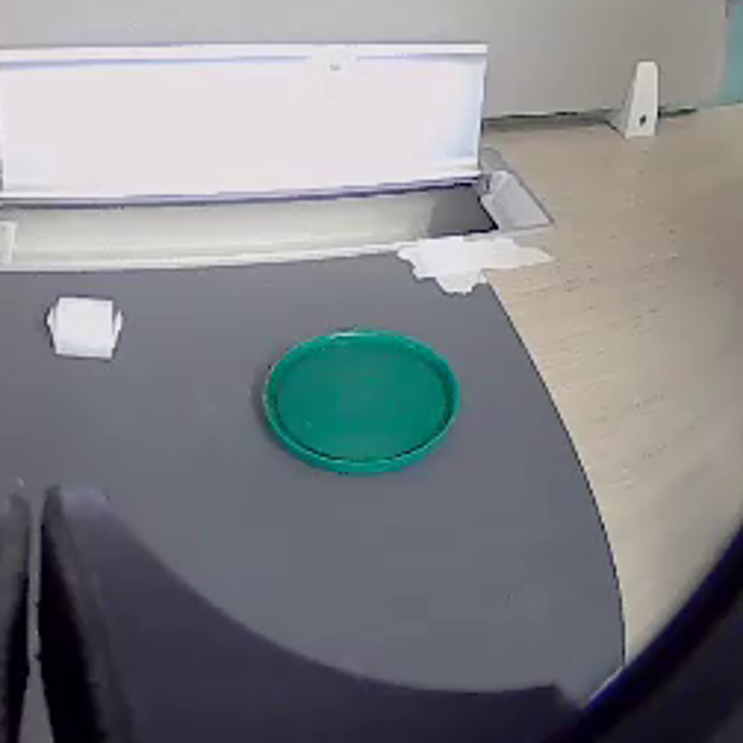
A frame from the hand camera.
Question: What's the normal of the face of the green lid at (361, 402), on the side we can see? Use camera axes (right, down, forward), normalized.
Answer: [0.17, -0.73, -0.66]

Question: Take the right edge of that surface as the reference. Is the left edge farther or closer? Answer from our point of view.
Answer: Closer

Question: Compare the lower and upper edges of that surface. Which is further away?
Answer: The upper edge

